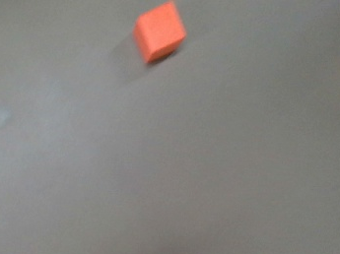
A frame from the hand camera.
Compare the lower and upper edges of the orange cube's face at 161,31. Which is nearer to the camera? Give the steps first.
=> Normal (right, down, forward): (0.24, -0.10, -0.96)
Result: lower
